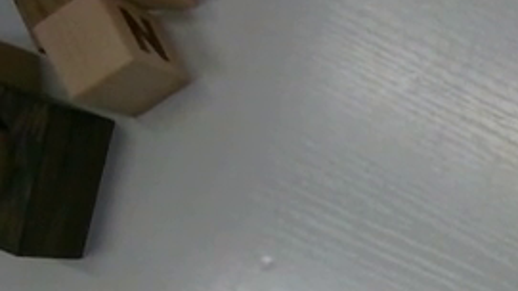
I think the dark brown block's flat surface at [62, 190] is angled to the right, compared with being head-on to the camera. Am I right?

yes

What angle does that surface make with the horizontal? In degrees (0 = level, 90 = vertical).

88 degrees

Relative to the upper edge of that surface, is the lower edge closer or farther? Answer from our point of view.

farther

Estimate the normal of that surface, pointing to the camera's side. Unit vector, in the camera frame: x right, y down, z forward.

x=0.76, y=0.28, z=-0.58

